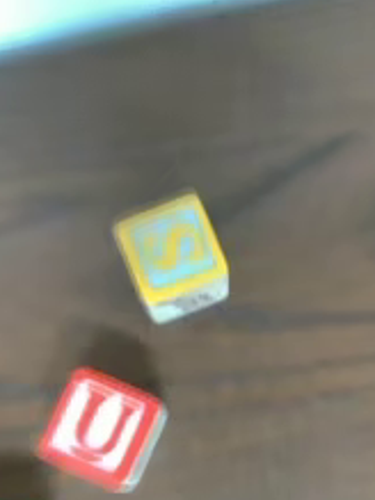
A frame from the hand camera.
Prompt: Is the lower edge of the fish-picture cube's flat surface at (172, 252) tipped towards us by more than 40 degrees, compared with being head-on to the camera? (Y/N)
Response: N

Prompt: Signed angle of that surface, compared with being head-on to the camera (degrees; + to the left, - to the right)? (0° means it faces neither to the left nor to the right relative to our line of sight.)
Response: 5

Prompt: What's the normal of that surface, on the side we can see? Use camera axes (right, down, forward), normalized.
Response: (-0.06, -0.30, -0.95)

